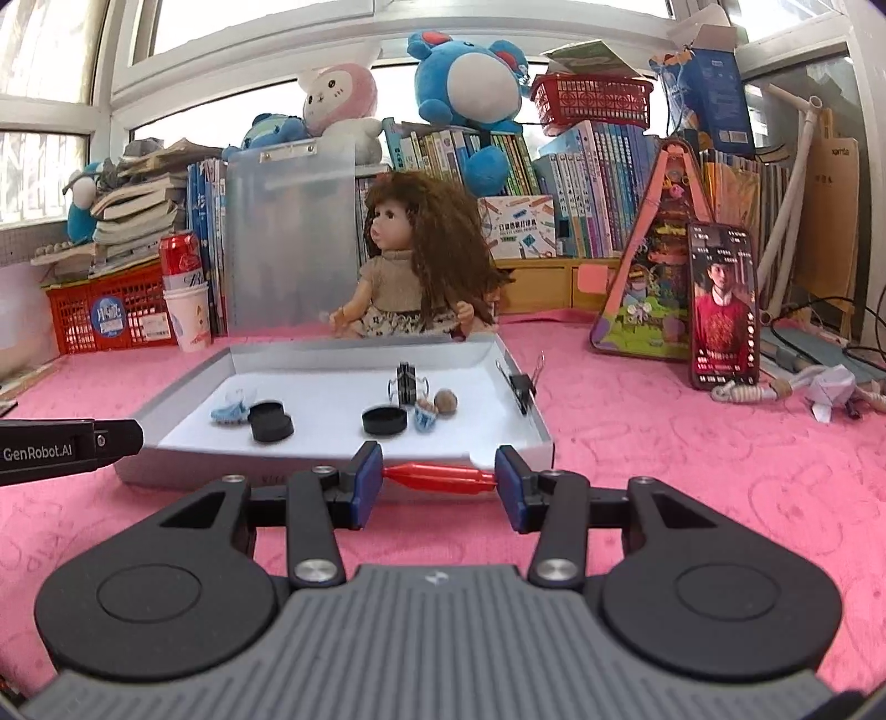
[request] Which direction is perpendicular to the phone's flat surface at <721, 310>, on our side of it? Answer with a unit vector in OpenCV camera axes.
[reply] x=-0.28, y=-0.05, z=-0.96
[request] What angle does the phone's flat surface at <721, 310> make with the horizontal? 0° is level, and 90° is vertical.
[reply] 68°
